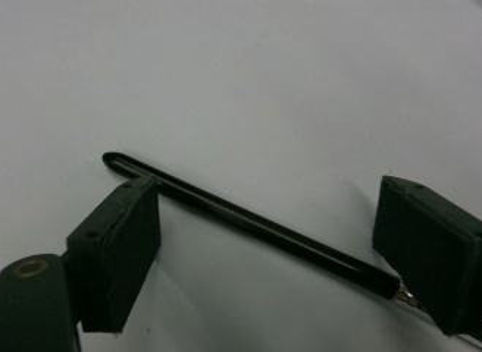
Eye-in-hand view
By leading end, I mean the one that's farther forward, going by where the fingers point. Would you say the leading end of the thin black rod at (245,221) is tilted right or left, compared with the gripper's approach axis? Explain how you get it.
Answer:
Ends: left (104,154); right (397,292)
Axis, right to left (right, down, forward): (-0.90, -0.41, 0.14)
Fingers: (-0.01, -0.31, 0.95)
Result: left
